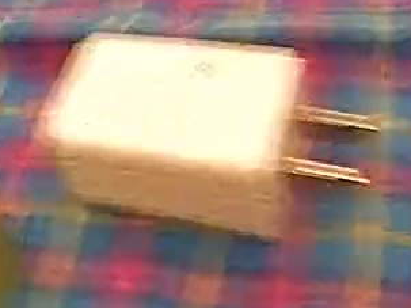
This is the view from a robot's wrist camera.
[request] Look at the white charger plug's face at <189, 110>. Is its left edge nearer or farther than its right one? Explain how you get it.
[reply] Normal (right, down, forward): x=-0.16, y=-0.62, z=-0.77
Result: farther
